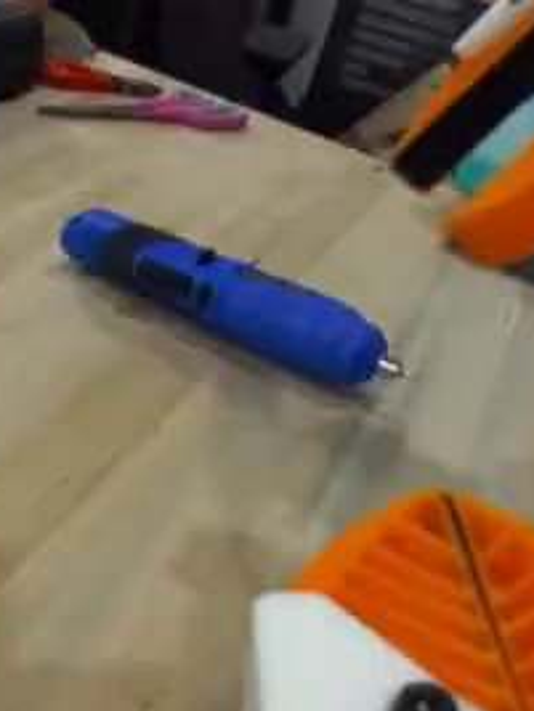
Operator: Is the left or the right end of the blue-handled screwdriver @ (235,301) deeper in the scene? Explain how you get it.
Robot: Ends: left (65,224); right (401,377)
Axis, right to left (right, down, forward): [-0.88, -0.41, 0.26]
Result: The left end.
